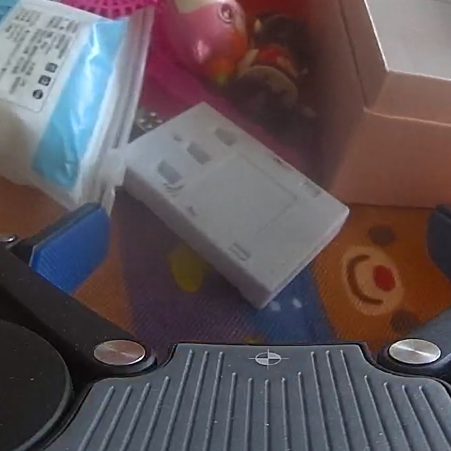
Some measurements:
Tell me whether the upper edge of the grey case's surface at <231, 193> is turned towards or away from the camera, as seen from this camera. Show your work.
Normal (right, down, forward): [0.11, -0.52, -0.85]
Result: away
